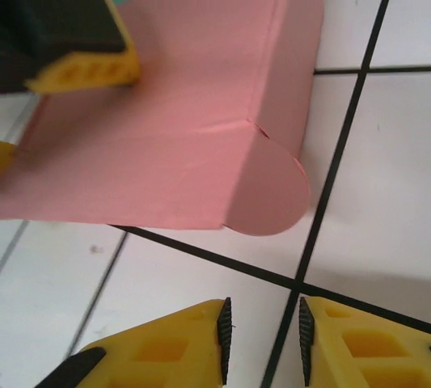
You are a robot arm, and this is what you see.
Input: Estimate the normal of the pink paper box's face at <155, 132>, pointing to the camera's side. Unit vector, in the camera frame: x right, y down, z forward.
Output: [-0.56, -0.39, -0.73]
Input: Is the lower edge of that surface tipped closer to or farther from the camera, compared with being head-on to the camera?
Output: closer
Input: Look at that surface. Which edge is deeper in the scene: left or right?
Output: left
